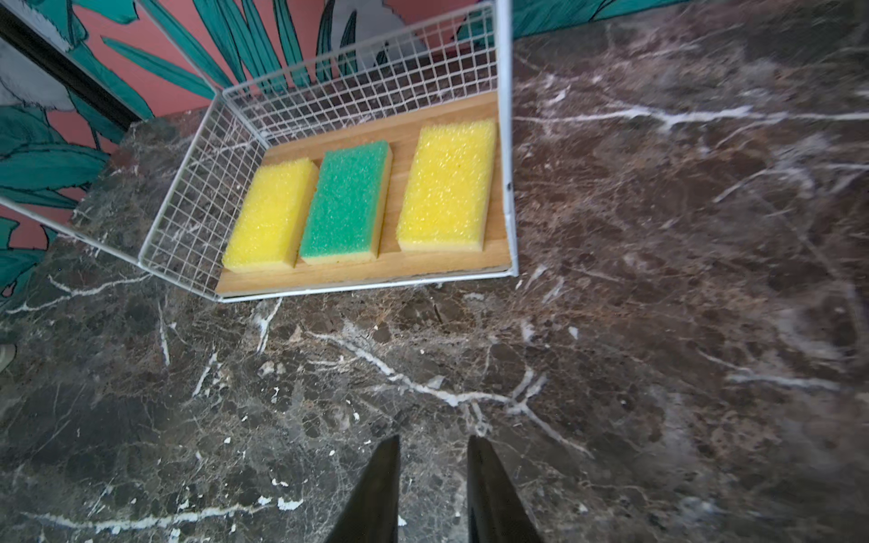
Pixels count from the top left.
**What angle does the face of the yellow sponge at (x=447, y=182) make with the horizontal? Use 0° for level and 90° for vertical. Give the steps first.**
Normal (right, down, forward): (-0.29, -0.45, -0.85)
Up: (-0.27, -0.44, -0.86)
Result: 1 deg

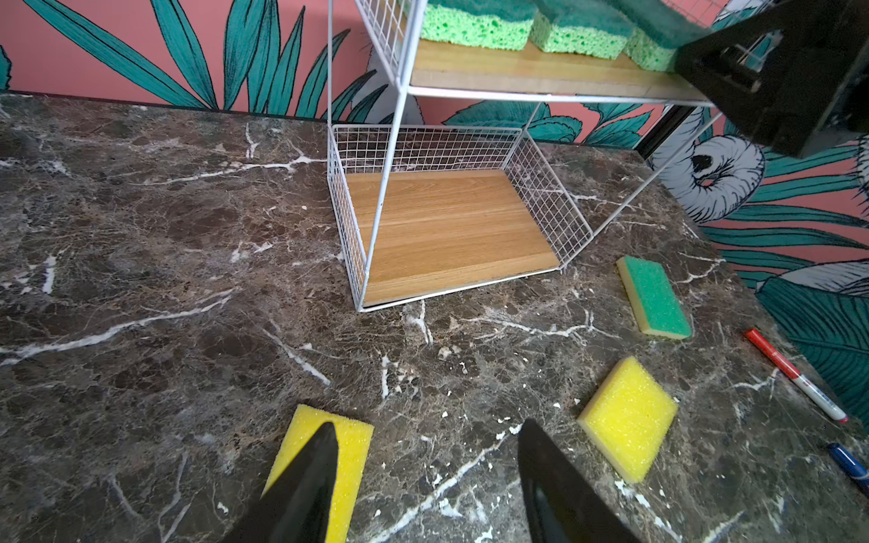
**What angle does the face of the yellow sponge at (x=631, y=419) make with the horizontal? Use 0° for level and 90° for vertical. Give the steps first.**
Normal (right, down, forward): (0.25, -0.54, -0.80)
Up: (0.28, -0.53, -0.80)
Result: 2 deg

